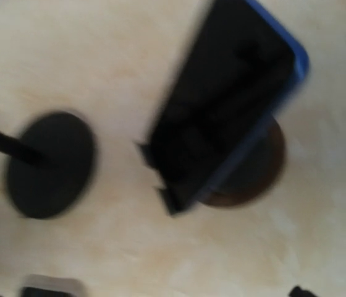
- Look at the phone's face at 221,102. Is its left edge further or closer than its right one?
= Further
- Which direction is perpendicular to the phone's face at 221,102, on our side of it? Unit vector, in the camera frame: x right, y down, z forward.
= [-0.85, 0.17, -0.49]
